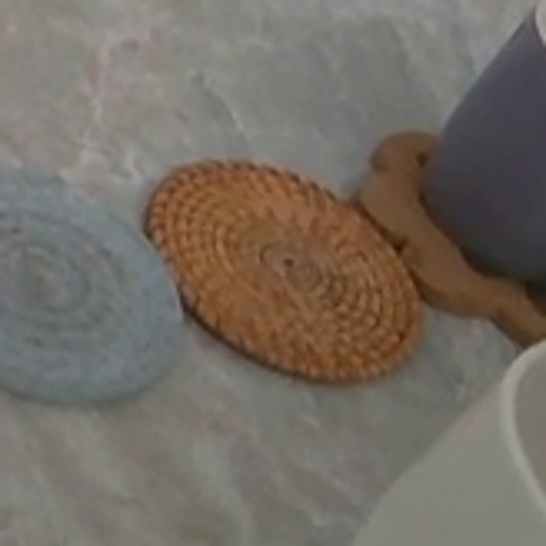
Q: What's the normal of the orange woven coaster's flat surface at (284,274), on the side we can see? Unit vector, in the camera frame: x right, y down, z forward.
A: (0.46, -0.64, -0.62)
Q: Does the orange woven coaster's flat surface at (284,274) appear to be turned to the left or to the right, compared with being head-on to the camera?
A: To the right
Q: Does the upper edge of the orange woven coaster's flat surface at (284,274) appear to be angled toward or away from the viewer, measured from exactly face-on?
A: Away from the viewer
